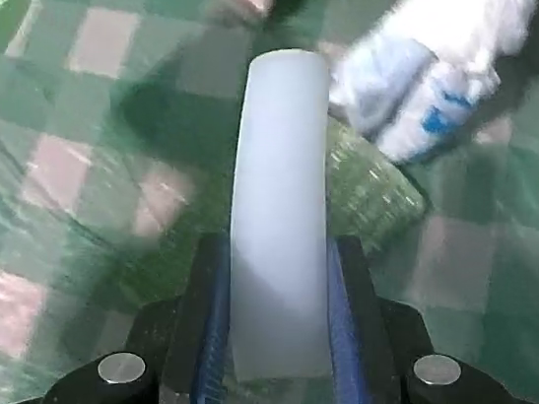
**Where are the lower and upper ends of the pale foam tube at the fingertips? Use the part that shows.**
(273, 381) and (288, 50)

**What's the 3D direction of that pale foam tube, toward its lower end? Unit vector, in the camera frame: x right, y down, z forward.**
(-0.05, 0.97, -0.25)

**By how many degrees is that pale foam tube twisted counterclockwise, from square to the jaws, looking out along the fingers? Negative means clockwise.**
-3

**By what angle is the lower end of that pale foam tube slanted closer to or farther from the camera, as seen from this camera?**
Closer to the camera by 14 degrees.

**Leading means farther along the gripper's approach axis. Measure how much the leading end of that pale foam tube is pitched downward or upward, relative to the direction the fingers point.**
Upward by 51 degrees.

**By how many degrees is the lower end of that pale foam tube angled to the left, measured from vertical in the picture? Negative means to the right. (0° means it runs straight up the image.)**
3

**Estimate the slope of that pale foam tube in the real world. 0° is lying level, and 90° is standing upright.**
5 degrees.

